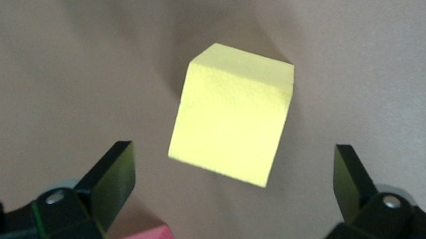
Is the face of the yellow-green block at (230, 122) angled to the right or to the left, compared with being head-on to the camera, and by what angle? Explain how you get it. Normal (right, down, forward): [-0.24, 0.38, -0.90]
Result: 12° left
